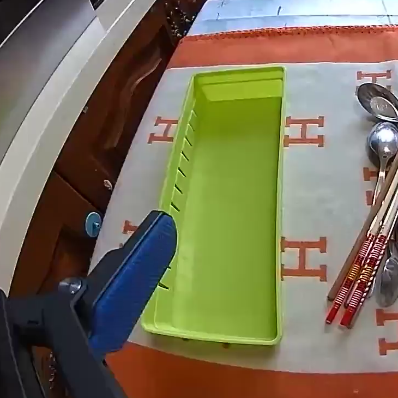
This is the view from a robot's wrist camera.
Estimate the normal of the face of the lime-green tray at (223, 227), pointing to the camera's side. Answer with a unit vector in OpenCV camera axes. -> [-0.32, -0.44, -0.84]
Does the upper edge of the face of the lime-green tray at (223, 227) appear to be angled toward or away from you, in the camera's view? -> Away from me.
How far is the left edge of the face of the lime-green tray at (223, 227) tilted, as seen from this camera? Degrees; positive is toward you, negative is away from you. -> -17
